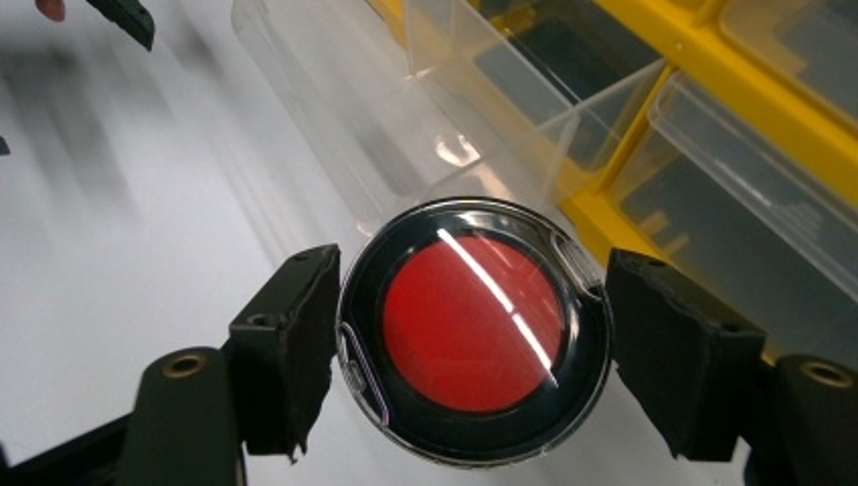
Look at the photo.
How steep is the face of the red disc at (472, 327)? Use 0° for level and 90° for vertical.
5°
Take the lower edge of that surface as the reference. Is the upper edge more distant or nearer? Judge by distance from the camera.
more distant
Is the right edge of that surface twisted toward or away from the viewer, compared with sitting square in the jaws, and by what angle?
toward by 3°
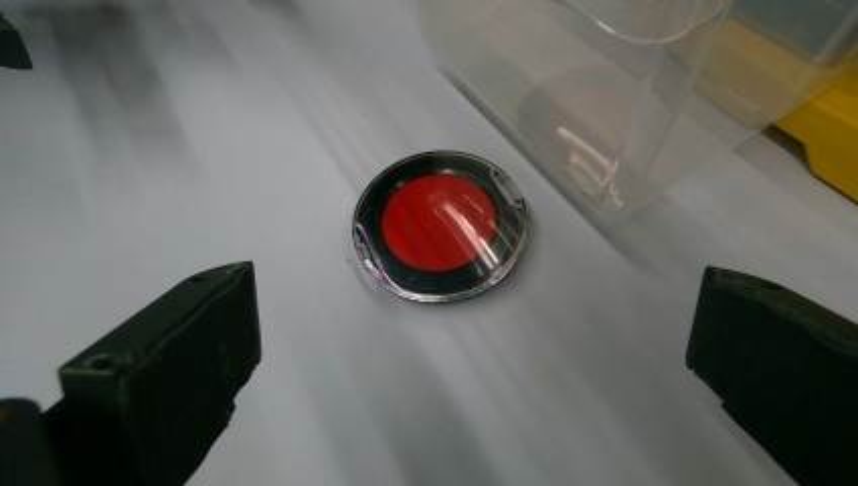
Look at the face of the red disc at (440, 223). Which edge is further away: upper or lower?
upper
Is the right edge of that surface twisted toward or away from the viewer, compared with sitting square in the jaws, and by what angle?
toward by 6°
